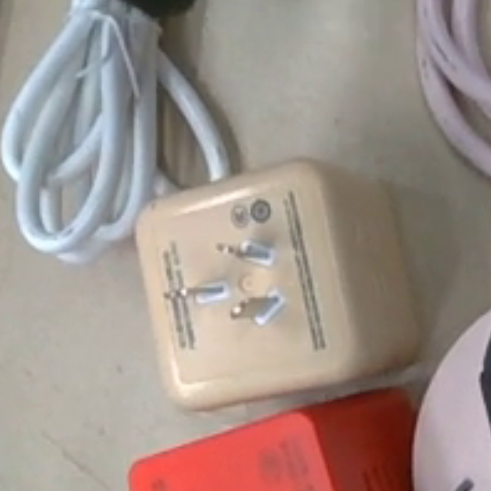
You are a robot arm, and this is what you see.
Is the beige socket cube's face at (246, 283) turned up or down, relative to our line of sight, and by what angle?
1° up
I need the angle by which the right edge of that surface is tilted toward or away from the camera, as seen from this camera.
24° toward the camera
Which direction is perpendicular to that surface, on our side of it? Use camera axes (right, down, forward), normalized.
x=-0.40, y=-0.05, z=-0.91
